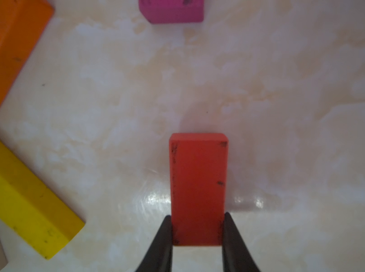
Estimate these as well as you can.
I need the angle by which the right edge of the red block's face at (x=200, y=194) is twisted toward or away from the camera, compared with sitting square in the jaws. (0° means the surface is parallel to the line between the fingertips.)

0°

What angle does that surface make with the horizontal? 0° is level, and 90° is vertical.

5°

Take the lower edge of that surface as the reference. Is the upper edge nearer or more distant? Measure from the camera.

Nearer

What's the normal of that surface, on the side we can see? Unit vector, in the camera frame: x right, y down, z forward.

x=-0.07, y=0.21, z=-0.97

